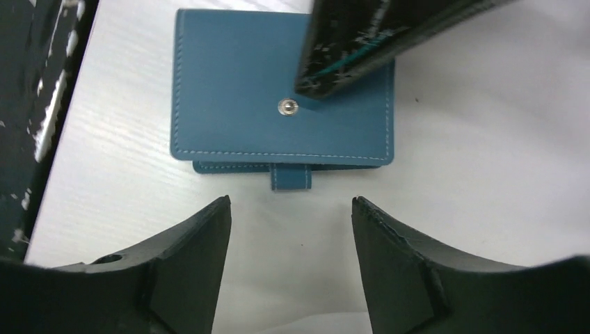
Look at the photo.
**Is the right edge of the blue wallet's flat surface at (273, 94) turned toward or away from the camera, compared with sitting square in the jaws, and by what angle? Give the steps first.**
Normal (right, down, forward): [0.11, 0.07, -0.99]
Line between the fingertips: [1.00, 0.00, 0.00]
Result: Away from the camera by 6 degrees

